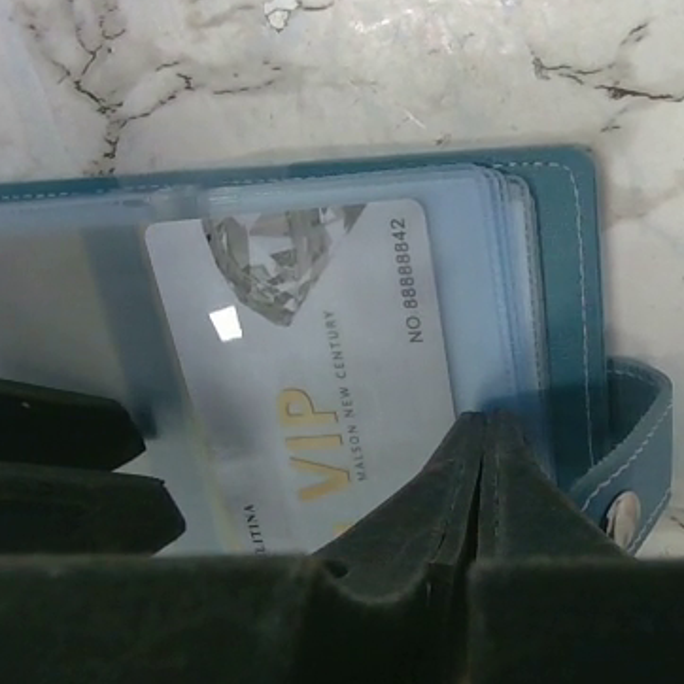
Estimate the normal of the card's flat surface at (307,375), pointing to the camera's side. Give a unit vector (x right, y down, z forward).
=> (-0.37, 0.36, -0.86)
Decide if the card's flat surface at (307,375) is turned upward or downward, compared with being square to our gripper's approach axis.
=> up
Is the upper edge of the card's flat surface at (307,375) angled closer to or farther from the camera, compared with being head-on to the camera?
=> closer
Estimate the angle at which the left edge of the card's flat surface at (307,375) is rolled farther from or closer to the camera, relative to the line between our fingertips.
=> 10° farther
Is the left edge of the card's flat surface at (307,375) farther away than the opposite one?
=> yes
